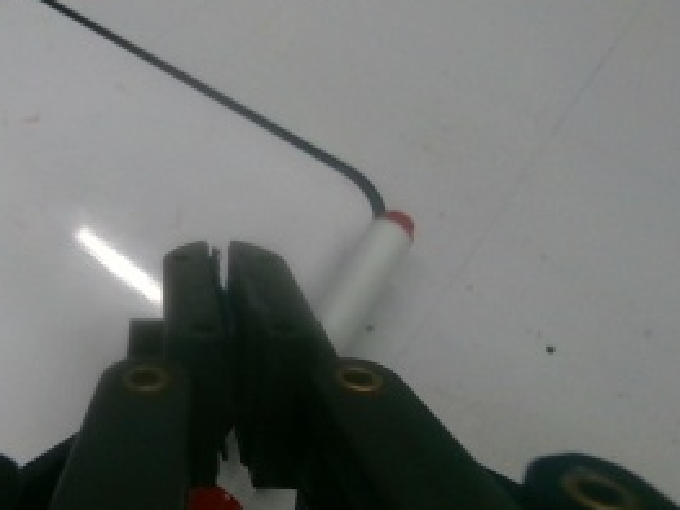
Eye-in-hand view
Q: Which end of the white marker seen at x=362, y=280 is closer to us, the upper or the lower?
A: lower
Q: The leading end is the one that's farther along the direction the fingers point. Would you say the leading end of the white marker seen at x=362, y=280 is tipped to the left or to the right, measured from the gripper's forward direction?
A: right
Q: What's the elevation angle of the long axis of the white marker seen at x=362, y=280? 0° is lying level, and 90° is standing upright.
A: 1°
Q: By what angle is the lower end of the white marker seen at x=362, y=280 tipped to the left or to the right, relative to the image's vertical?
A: left by 32°
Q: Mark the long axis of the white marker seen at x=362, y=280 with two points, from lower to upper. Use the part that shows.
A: x=323, y=343 and x=403, y=214
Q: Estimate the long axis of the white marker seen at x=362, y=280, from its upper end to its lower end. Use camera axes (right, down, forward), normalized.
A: x=-0.42, y=0.66, z=-0.63
